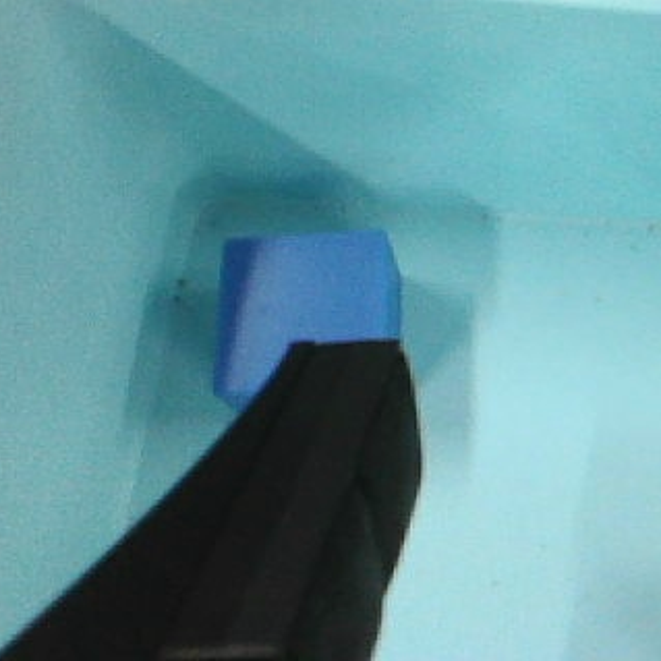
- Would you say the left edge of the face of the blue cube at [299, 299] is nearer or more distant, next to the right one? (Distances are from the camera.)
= More distant
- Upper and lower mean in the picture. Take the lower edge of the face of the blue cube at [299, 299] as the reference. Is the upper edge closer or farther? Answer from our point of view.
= Farther
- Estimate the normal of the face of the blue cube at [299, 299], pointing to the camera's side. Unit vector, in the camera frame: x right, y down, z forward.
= x=-0.20, y=-0.30, z=-0.93
